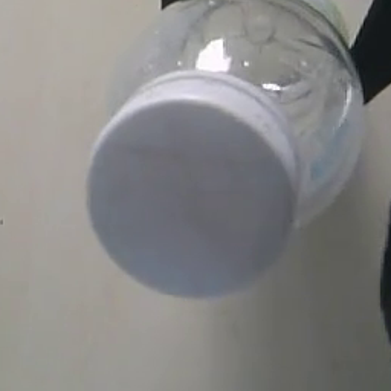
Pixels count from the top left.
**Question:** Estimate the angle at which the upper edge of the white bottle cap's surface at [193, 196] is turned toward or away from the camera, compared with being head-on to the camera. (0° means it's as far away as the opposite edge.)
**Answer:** 21 degrees toward.

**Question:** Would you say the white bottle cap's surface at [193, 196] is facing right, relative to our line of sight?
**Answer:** No.

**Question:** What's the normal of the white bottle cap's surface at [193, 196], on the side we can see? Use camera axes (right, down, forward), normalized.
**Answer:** (-0.19, 0.34, -0.92)

